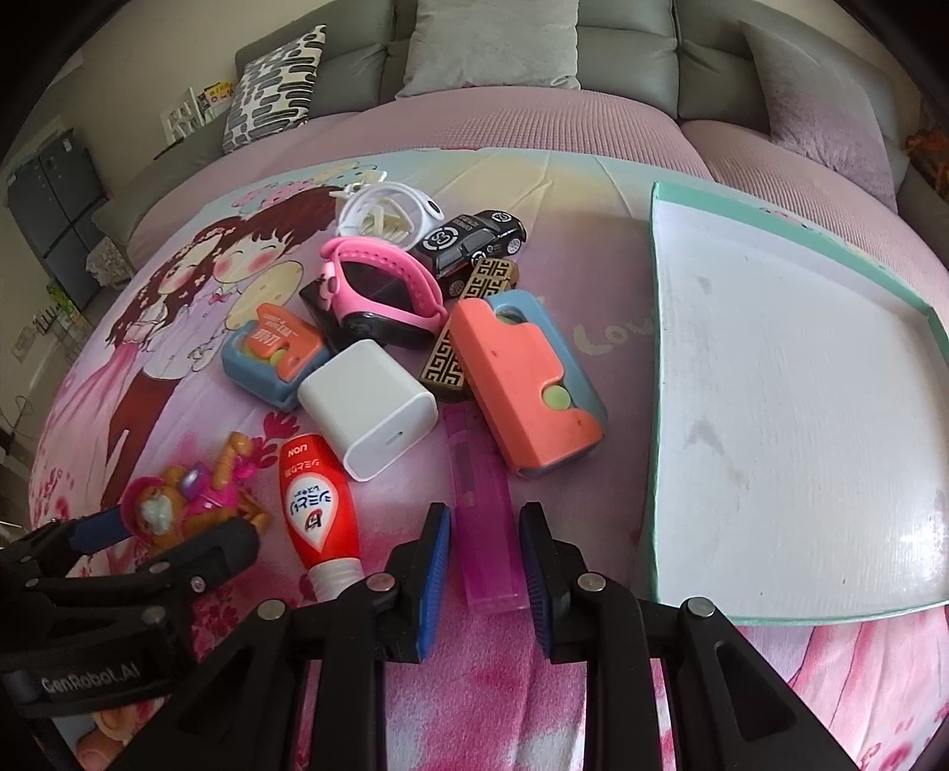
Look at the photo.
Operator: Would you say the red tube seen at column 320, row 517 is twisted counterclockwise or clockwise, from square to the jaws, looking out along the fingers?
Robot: CCW
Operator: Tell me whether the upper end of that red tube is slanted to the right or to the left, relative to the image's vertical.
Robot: left
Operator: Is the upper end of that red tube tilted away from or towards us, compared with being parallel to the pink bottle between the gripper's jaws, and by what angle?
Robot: 2° away
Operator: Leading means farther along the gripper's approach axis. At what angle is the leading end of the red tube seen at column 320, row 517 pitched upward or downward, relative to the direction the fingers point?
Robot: 44° up
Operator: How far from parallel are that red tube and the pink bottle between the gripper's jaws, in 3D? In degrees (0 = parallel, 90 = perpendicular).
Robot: 13°
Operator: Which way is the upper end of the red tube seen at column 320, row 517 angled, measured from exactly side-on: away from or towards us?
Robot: away
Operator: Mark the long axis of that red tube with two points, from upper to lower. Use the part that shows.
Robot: column 305, row 434 and column 340, row 598
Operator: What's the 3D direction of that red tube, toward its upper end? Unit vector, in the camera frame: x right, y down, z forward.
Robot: (-0.36, -0.75, 0.56)
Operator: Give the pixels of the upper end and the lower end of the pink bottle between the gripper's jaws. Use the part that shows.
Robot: column 463, row 402 and column 498, row 613
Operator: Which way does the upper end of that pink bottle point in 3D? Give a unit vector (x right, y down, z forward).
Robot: (-0.14, -0.76, 0.63)
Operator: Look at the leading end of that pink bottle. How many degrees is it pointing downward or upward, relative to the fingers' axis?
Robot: 41° up
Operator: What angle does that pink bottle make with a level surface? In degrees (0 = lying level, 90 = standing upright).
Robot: 3°
